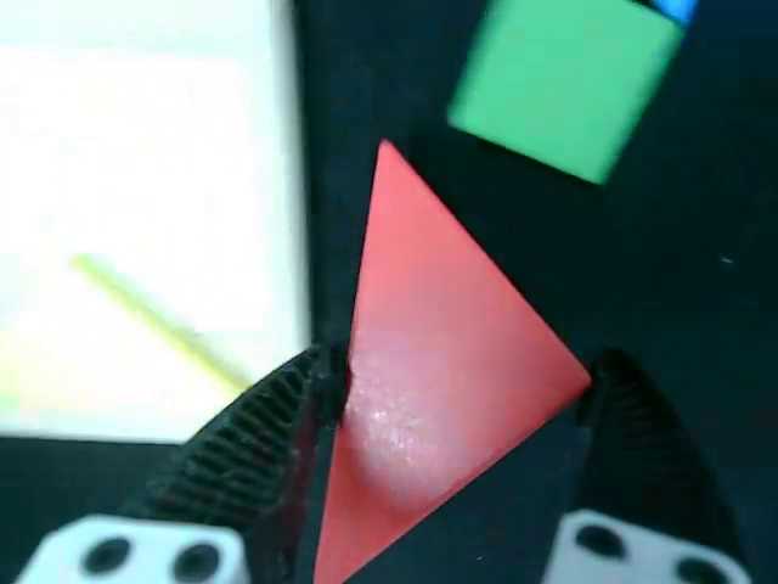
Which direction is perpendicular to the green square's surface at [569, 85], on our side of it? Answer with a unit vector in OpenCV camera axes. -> x=-0.02, y=0.42, z=-0.91
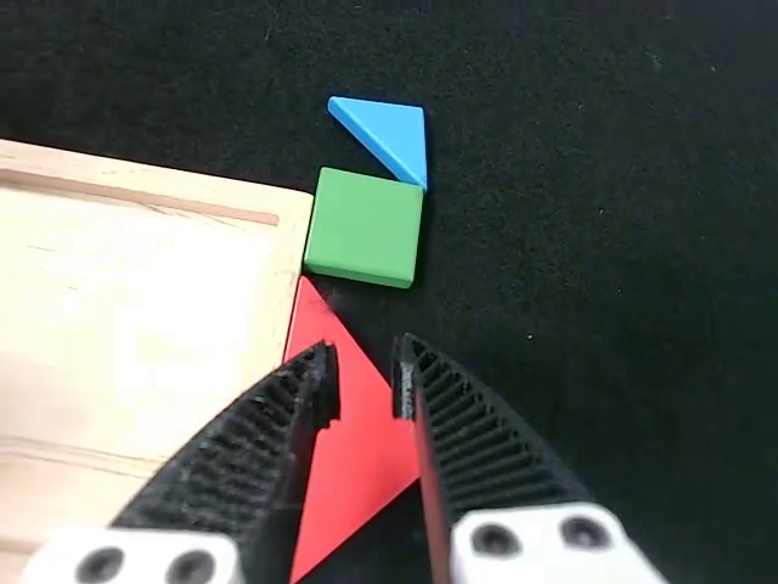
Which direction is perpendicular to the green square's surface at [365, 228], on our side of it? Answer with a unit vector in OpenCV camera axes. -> x=0.14, y=-0.34, z=-0.93
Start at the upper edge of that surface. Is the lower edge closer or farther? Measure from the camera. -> Closer.
